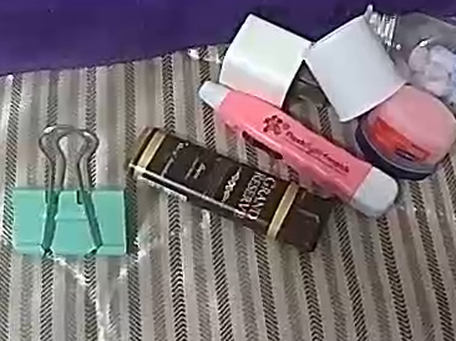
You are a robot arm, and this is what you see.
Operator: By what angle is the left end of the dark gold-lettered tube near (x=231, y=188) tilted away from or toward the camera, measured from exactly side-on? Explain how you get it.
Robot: Ends: left (x=138, y=144); right (x=325, y=229)
Axis, right to left (right, down, forward): [-0.90, -0.42, 0.14]
Result: 7 deg away
